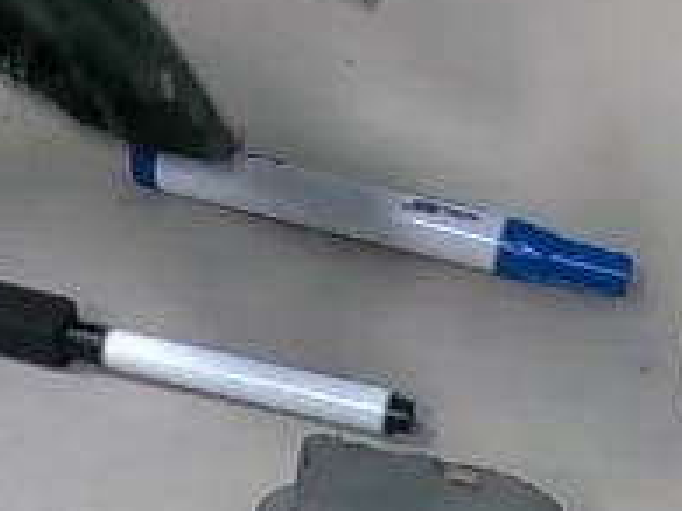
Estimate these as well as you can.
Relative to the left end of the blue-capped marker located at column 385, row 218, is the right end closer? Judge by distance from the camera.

yes

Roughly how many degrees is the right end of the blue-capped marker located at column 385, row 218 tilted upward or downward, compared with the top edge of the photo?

13° downward

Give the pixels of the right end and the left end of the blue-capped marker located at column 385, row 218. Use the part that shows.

column 632, row 277 and column 133, row 159

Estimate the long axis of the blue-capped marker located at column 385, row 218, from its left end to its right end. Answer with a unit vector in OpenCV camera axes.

x=0.92, y=0.21, z=-0.33

